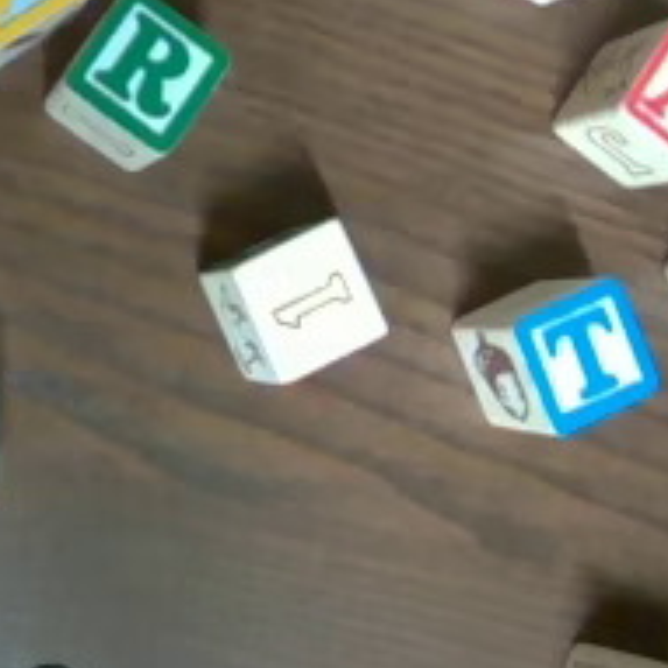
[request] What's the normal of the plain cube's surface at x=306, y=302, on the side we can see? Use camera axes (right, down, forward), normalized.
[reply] (0.36, 0.03, -0.93)
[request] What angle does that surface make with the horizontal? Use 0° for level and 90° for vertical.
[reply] 2°
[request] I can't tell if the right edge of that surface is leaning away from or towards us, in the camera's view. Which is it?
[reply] away from us
